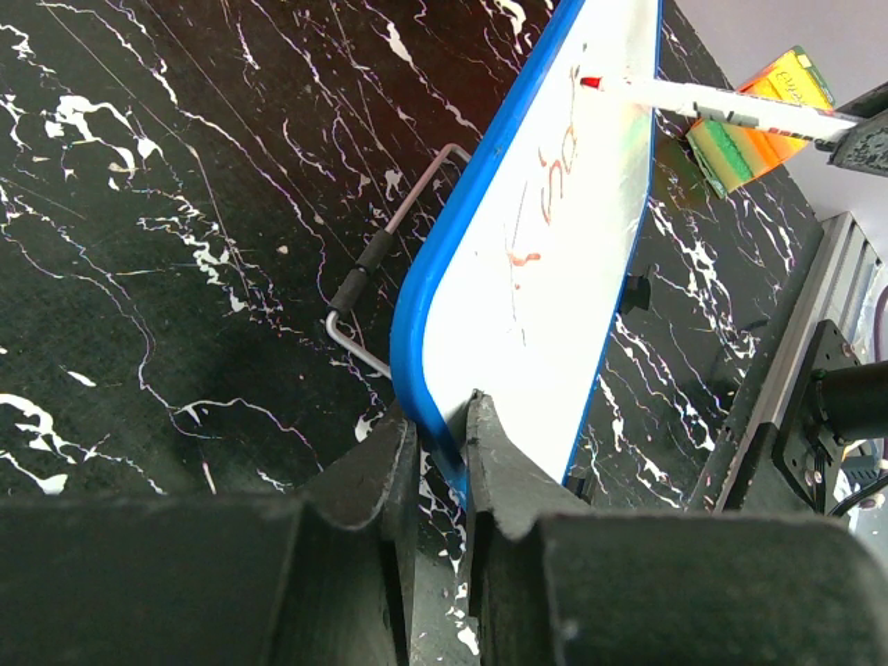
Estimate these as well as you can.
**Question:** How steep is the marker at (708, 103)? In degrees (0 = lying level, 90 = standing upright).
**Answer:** 27 degrees.

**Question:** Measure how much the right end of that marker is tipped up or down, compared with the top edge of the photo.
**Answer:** Down by 11 degrees.

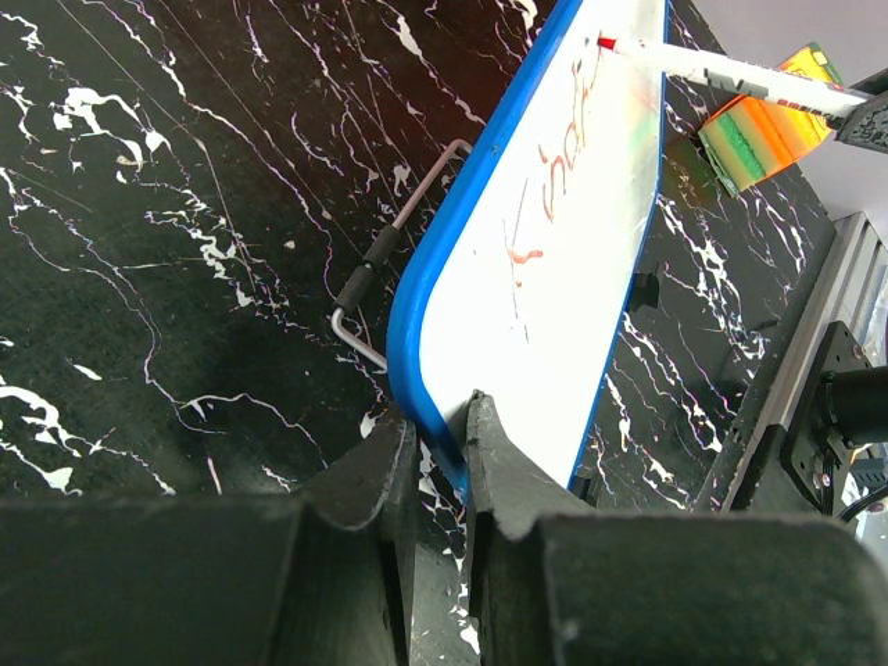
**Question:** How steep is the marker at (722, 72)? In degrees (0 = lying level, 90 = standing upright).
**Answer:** 28 degrees.

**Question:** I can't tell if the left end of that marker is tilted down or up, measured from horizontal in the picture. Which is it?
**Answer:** Up.

